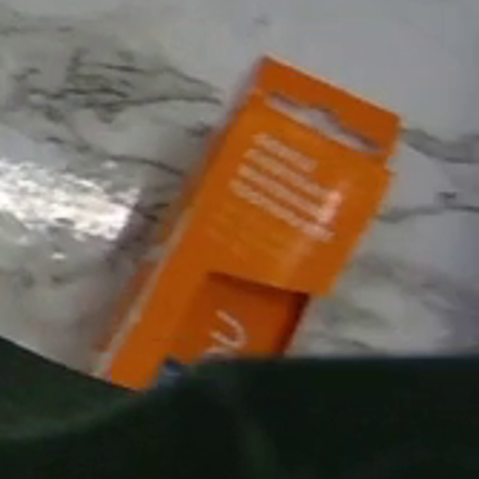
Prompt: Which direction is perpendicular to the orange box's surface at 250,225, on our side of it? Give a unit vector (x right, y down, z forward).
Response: [0.34, -0.07, -0.94]

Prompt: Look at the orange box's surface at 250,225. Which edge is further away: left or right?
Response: the right edge

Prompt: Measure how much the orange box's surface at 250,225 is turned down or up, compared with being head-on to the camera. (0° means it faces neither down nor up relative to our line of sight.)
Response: up by 5°

